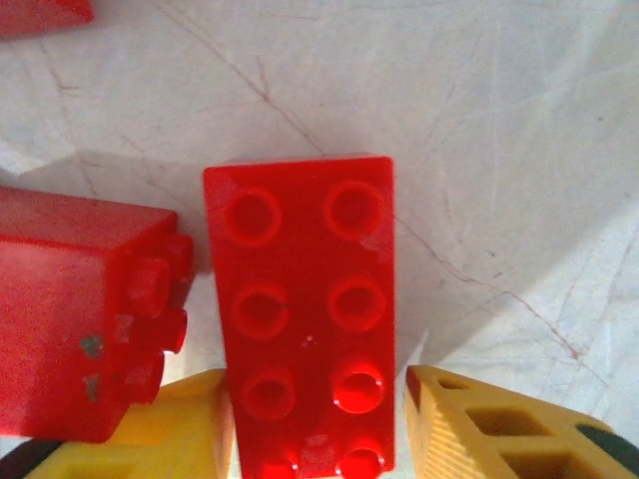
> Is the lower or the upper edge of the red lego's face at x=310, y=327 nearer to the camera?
Upper.
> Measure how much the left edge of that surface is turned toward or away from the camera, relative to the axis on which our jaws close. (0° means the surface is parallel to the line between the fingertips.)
2 degrees toward.
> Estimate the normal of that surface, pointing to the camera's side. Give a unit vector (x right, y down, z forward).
[0.04, 0.22, -0.98]
